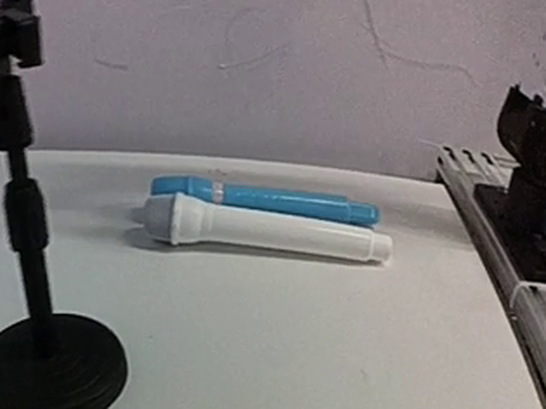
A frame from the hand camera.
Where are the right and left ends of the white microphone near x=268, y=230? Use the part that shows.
x=391, y=249 and x=145, y=214
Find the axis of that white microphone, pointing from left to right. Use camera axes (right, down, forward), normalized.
(0.99, 0.13, 0.08)
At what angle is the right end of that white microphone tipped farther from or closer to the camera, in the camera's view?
5 degrees farther.
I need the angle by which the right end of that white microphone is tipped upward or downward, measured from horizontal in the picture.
8 degrees down.
